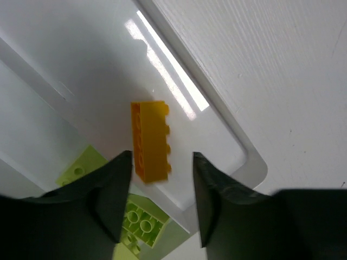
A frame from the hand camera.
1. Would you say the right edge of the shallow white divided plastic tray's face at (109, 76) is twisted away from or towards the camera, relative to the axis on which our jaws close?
away
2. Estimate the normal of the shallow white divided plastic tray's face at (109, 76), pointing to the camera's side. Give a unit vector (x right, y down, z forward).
[0.20, 0.31, -0.93]
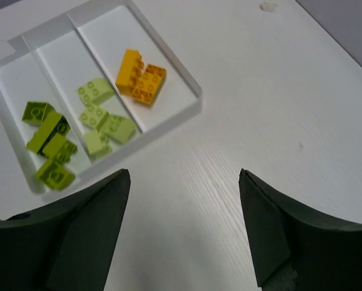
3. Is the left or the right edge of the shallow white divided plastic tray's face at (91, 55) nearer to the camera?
right
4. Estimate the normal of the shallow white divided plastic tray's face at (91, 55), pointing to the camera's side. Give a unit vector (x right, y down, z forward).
[-0.08, -0.32, -0.94]
